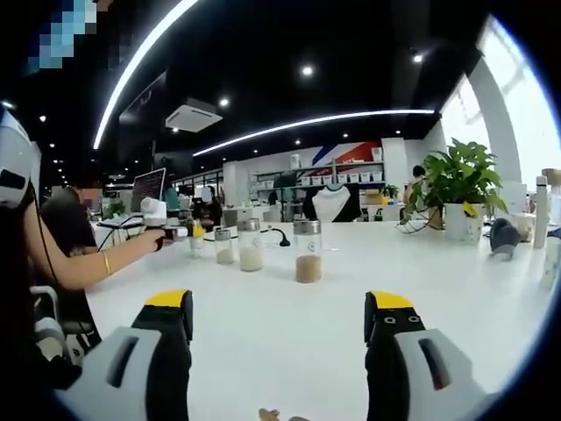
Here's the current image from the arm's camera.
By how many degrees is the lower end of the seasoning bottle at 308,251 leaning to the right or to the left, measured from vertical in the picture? 3 degrees to the right.
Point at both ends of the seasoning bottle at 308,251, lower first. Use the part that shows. 309,282 and 306,221
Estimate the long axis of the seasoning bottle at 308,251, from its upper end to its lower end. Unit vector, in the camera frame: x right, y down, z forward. x=0.08, y=1.00, z=0.05
